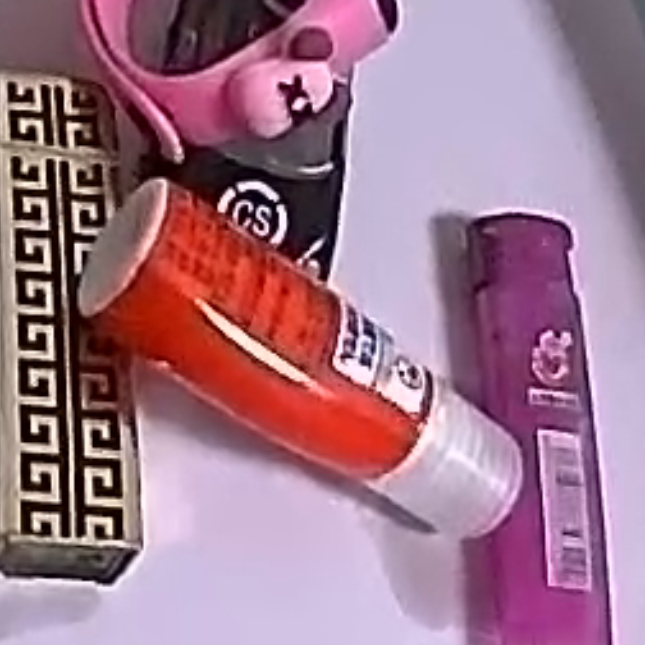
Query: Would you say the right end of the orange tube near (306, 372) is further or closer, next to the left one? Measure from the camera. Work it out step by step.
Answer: Ends: right (510, 510); left (96, 239)
Axis, left to right (right, down, forward): (0.76, 0.49, 0.44)
Result: further
